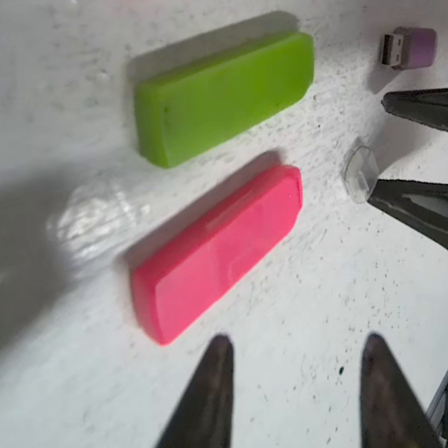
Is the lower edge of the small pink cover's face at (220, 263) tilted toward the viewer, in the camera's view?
no
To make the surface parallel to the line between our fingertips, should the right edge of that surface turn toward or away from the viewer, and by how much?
turn it toward the viewer by 53 deg
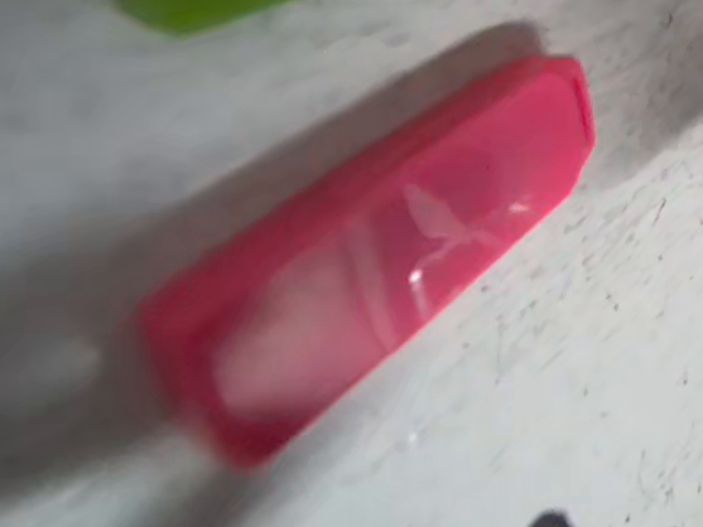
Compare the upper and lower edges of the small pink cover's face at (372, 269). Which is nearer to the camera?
upper
